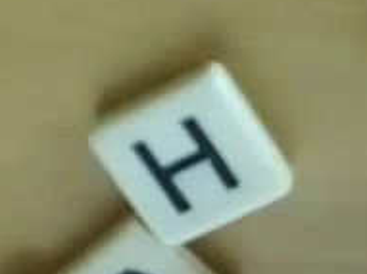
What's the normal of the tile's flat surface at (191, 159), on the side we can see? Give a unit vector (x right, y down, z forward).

x=-0.11, y=0.47, z=-0.87

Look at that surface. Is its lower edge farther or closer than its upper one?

Farther

